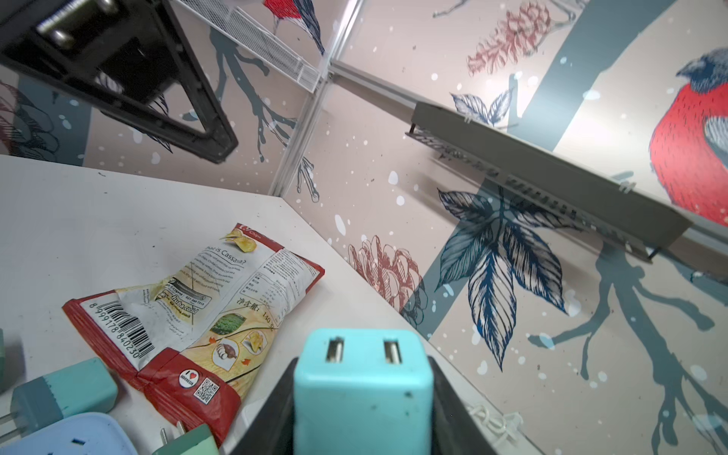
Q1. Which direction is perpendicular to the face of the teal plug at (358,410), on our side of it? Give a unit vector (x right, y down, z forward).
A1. [0.01, 0.06, -1.00]

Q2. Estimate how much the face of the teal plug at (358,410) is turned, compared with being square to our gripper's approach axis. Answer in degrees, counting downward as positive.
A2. -24

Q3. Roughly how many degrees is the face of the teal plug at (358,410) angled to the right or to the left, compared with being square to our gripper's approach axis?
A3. 0 degrees

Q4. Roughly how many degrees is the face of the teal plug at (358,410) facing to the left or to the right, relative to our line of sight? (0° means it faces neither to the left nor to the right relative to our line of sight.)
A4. 0 degrees

